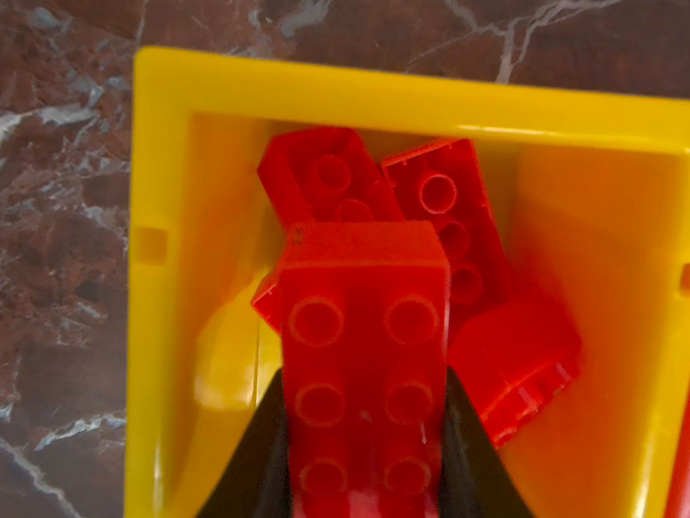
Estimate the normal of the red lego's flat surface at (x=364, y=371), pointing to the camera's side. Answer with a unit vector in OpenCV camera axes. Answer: x=-0.02, y=0.38, z=-0.92
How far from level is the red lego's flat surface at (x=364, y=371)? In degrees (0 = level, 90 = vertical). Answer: 3 deg
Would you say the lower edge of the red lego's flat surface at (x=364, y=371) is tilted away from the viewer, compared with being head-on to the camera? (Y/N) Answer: Y
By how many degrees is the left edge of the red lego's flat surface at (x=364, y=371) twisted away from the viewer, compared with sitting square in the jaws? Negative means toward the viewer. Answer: -1
